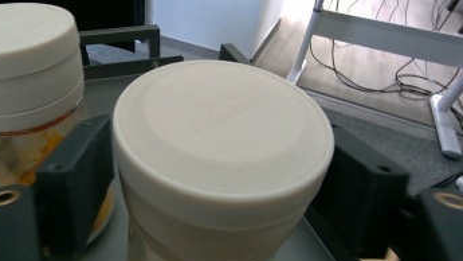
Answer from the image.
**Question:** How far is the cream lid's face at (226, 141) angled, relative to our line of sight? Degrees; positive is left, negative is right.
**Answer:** -13

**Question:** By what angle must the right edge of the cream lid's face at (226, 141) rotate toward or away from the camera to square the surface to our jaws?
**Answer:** Turn it toward the camera by 3 deg

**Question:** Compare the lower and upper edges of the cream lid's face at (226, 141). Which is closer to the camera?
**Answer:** The lower edge

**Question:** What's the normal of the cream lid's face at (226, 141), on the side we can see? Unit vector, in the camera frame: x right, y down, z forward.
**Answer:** (0.18, -0.70, -0.69)

